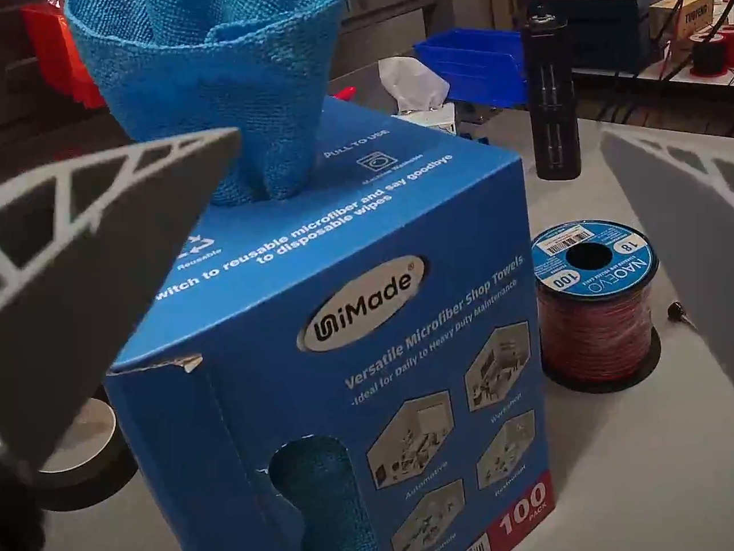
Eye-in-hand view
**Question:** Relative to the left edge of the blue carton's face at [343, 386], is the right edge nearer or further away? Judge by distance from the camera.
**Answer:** Further away.

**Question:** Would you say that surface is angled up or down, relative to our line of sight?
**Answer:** Down.

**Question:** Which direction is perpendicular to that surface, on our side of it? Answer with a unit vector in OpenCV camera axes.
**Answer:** x=0.59, y=0.37, z=-0.72

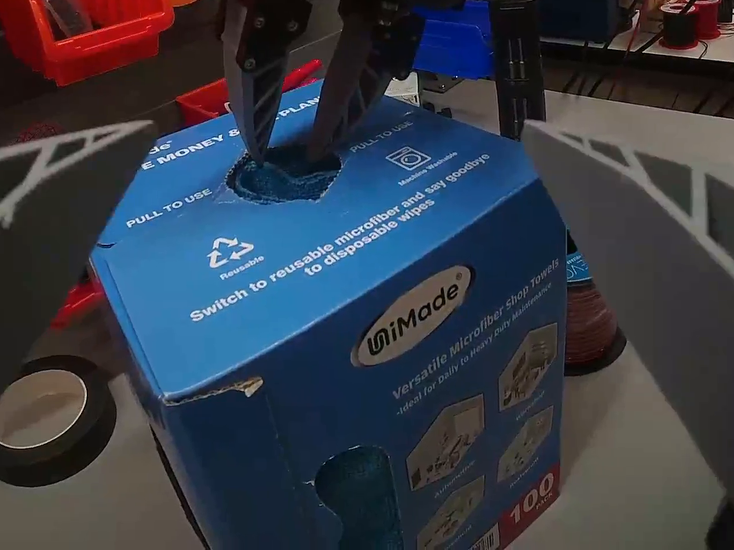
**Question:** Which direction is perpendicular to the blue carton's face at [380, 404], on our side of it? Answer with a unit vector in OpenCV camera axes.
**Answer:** x=0.61, y=0.43, z=-0.66

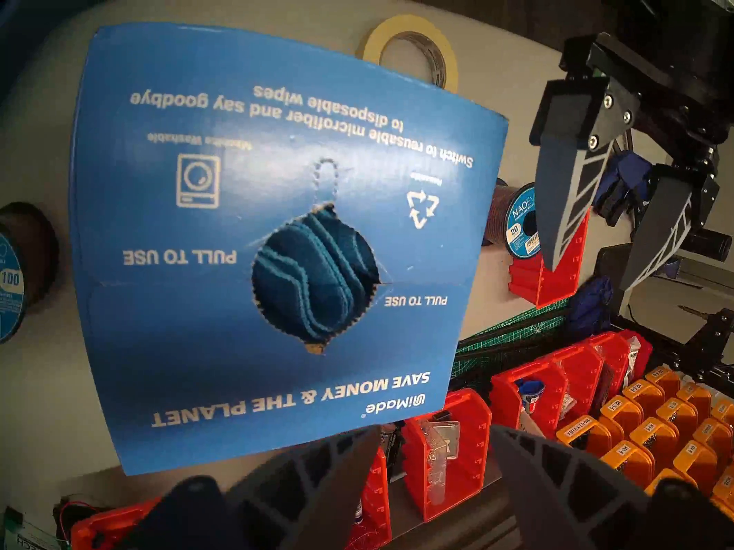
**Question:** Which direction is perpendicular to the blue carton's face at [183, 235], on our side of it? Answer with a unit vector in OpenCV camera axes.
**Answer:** x=0.40, y=0.26, z=-0.88

